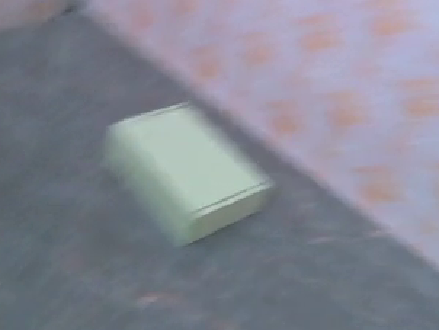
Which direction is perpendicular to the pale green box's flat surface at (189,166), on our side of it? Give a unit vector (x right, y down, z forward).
(0.25, -0.73, -0.64)

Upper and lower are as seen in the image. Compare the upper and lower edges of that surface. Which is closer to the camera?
lower

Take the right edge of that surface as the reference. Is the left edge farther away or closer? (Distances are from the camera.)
closer

